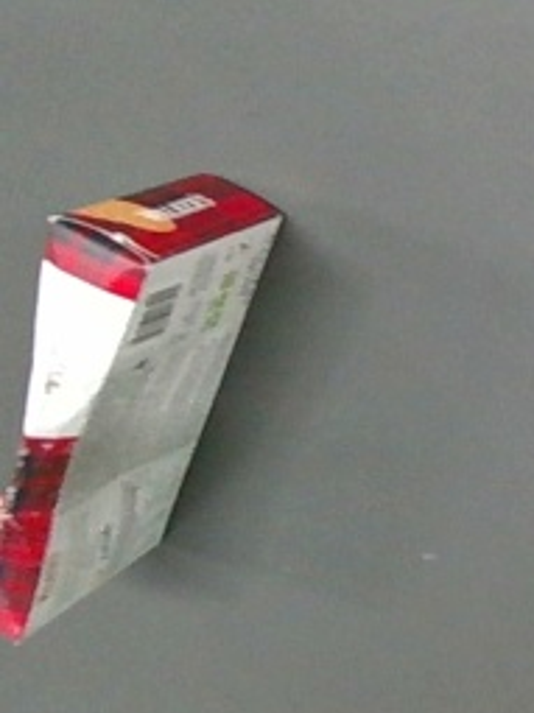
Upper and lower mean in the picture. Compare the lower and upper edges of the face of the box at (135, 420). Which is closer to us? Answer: upper
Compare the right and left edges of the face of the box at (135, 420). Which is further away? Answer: right
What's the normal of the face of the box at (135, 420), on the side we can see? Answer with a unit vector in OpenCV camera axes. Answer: [0.80, 0.49, -0.34]
